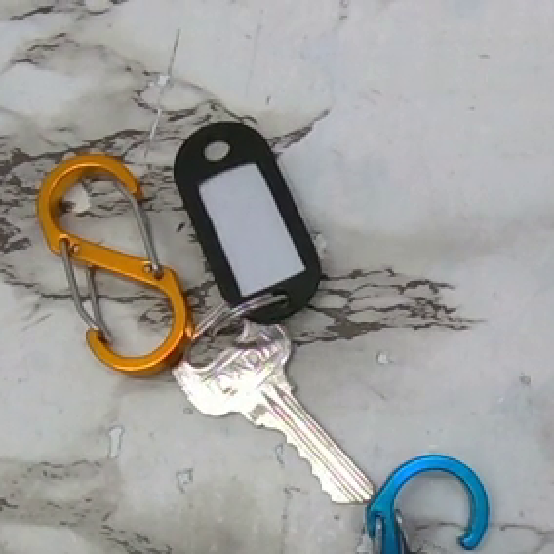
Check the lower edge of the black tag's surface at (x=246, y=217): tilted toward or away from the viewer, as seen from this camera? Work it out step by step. Normal (right, down, forward): (-0.22, -0.44, -0.87)
Result: toward
